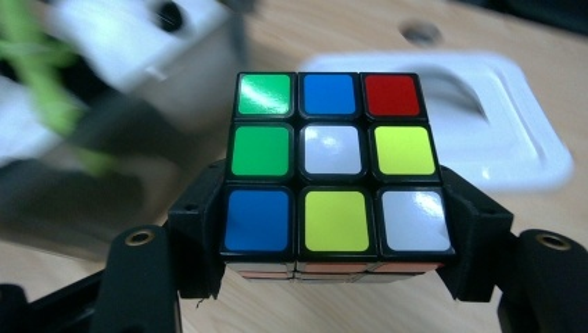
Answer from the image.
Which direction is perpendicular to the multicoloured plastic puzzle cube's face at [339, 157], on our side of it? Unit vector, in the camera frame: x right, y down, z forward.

(-0.04, -0.42, -0.91)

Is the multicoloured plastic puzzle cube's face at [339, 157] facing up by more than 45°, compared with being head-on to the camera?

no

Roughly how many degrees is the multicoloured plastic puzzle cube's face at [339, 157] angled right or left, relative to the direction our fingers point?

left by 4°

